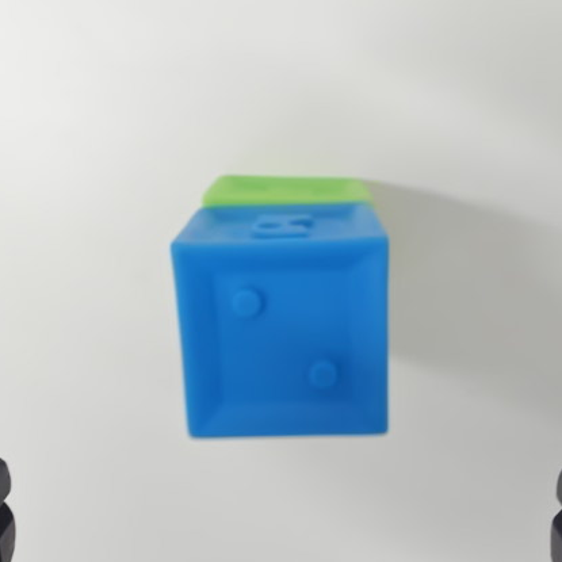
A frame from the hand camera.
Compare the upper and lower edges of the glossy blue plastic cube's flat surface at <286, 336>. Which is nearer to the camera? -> Upper.
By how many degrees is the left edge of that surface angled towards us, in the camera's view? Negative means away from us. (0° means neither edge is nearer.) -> -1
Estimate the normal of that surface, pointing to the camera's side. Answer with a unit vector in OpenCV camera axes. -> x=-0.02, y=0.24, z=-0.97
